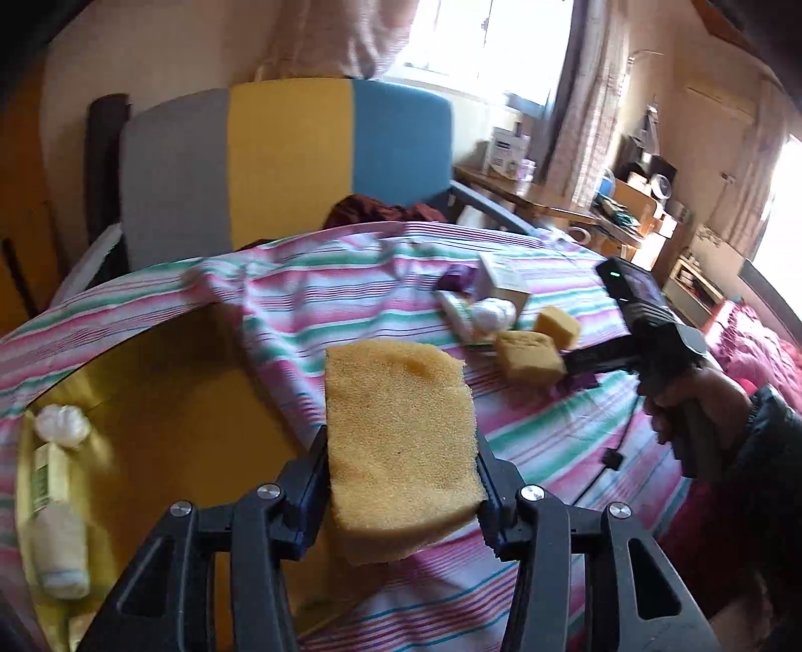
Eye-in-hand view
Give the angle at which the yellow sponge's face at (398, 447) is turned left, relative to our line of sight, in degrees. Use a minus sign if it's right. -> -8
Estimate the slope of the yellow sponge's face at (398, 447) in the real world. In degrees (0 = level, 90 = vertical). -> 7°
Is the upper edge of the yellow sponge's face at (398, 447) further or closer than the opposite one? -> Further
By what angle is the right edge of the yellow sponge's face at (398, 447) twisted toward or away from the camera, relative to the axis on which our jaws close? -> Away from the camera by 6°
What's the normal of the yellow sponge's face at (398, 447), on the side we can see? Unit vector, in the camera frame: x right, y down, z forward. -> (0.13, -0.67, -0.73)
